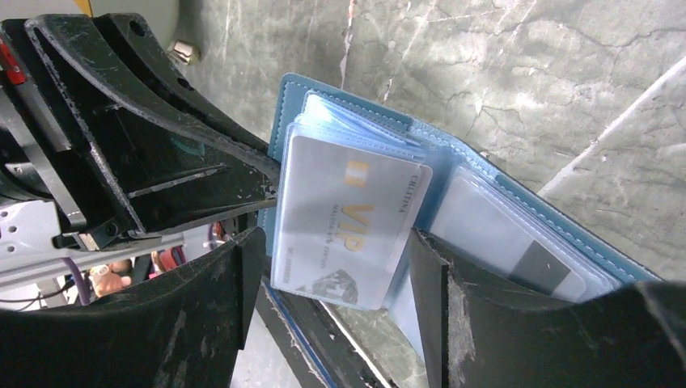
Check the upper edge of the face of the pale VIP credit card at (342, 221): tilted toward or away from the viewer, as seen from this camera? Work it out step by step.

Normal (right, down, forward): (-0.09, 0.52, -0.85)
Result: Toward

